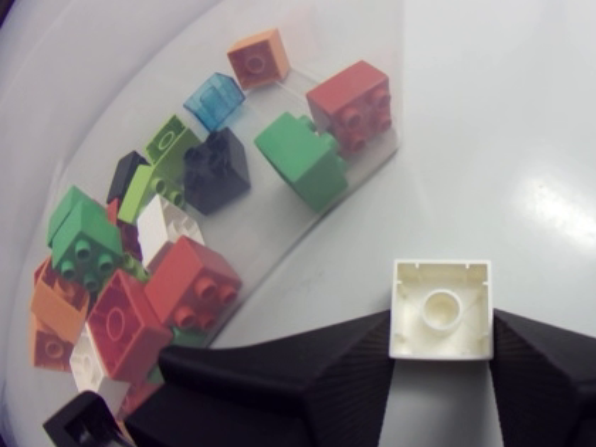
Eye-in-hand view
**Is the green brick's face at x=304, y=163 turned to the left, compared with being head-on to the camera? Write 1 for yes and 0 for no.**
0

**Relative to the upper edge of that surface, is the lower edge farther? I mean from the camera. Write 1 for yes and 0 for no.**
1

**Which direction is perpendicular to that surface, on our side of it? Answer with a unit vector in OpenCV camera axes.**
(0.56, 0.60, -0.58)

